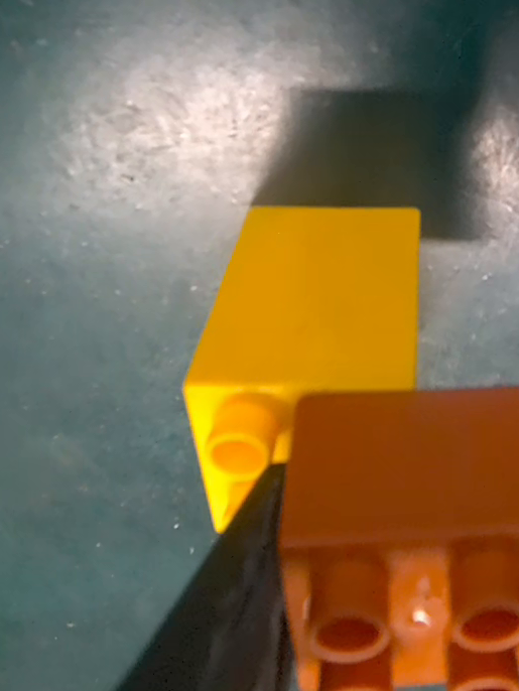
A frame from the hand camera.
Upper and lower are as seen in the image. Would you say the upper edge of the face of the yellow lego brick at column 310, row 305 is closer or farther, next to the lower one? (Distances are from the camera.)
farther
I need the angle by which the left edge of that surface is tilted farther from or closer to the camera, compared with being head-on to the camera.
3° farther
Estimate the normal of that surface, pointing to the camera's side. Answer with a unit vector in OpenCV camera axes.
x=-0.08, y=-0.67, z=-0.74
